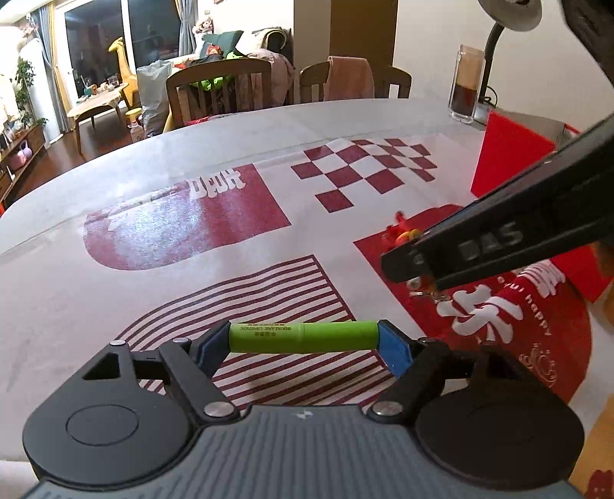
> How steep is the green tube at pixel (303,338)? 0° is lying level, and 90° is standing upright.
1°.
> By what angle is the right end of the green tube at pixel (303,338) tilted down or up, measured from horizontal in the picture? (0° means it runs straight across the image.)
Up by 2°.
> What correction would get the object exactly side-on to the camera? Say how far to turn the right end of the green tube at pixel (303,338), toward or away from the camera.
0°.
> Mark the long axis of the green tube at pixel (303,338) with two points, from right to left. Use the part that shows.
(378,334) and (229,339)
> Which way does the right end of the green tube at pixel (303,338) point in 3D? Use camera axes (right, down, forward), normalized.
(1.00, -0.03, 0.03)
